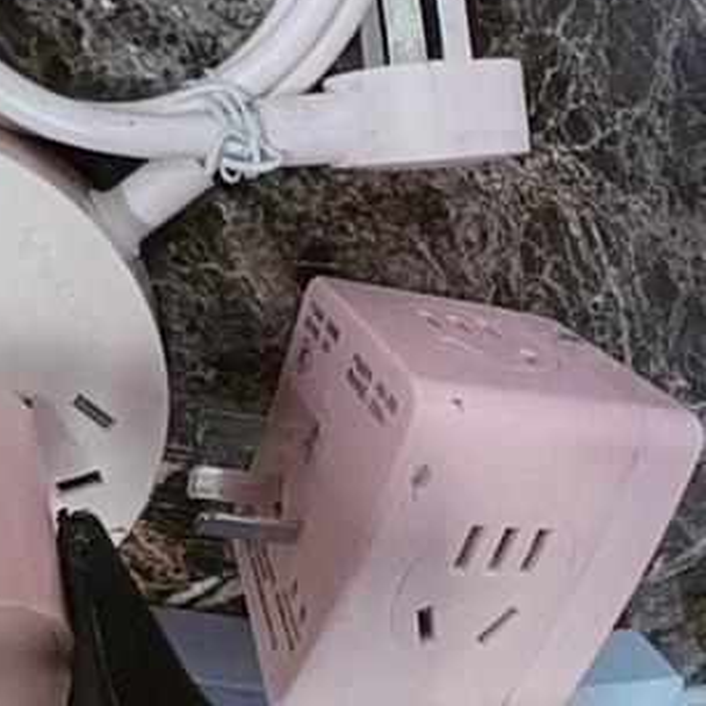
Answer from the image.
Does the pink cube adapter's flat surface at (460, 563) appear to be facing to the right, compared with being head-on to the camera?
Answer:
yep
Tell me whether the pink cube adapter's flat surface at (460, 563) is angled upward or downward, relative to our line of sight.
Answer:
down
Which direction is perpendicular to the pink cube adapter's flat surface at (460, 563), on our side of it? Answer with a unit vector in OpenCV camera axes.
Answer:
x=0.31, y=0.36, z=-0.88
